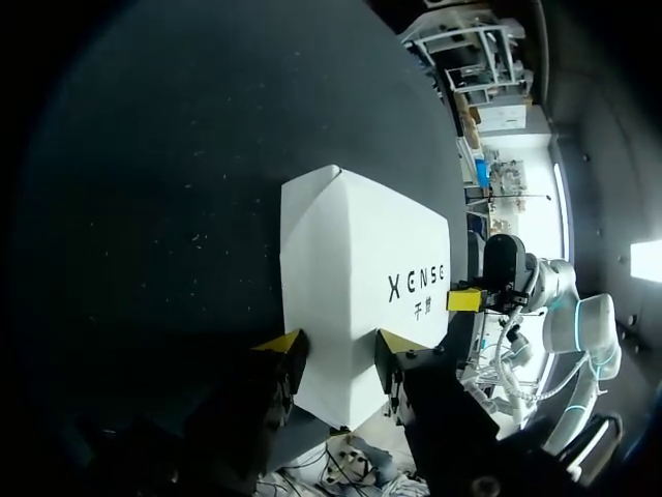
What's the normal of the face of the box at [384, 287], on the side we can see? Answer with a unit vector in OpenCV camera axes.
(0.72, -0.01, -0.70)
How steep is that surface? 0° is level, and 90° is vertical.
1°
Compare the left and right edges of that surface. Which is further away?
Right
